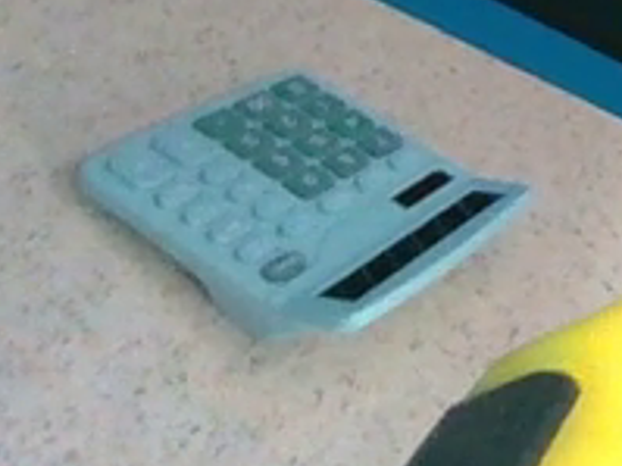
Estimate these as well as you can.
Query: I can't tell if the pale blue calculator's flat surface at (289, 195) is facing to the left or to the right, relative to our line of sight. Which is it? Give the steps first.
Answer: Normal (right, down, forward): x=0.17, y=-0.74, z=-0.65
Result: Right.
